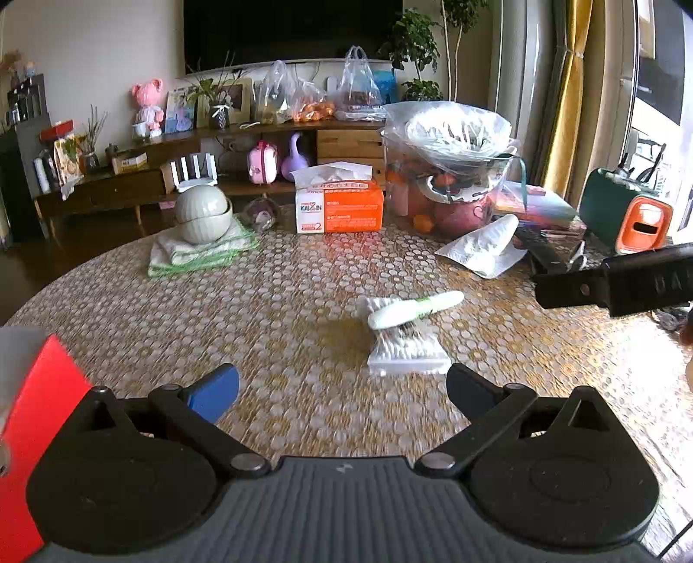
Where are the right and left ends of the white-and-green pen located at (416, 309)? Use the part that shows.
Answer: (463, 294) and (367, 323)
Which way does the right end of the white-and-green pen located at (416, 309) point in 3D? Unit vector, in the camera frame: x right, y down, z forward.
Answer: (0.79, -0.13, 0.60)
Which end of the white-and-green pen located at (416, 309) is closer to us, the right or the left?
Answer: left
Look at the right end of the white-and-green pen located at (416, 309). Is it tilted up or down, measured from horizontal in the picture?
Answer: up
